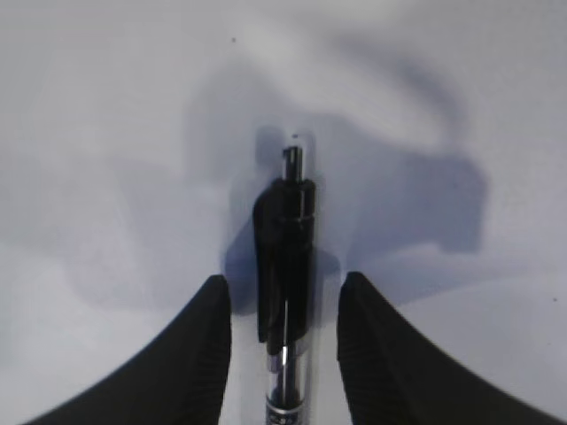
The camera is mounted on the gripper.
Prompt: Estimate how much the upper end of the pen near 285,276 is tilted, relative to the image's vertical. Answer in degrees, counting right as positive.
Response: 0

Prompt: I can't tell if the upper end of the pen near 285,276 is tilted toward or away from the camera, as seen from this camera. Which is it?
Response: Toward.

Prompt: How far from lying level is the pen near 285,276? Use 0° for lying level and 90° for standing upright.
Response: 2 degrees.

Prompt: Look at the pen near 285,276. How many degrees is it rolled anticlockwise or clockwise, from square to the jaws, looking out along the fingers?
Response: 0 degrees.

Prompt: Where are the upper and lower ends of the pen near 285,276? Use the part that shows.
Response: 285,146 and 285,424

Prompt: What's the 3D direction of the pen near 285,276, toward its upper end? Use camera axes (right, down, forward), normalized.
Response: x=0.00, y=-0.95, z=-0.31

